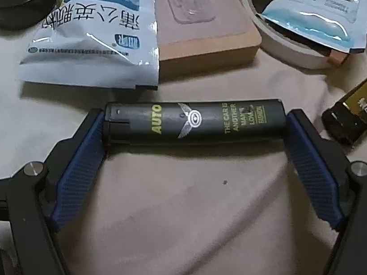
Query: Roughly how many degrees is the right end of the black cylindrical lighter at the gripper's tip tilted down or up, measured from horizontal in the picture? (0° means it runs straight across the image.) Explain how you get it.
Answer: Ends: right (285, 116); left (103, 124)
Result: up by 3°
